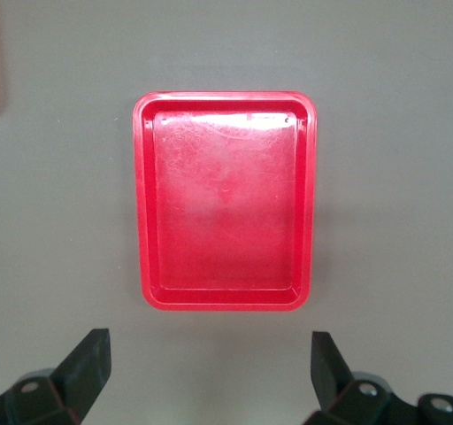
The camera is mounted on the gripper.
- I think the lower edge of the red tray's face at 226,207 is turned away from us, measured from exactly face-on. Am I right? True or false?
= True.
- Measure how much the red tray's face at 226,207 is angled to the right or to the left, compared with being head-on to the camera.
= Left by 2 degrees.
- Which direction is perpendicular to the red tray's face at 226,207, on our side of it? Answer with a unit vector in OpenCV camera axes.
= x=-0.04, y=0.18, z=-0.98
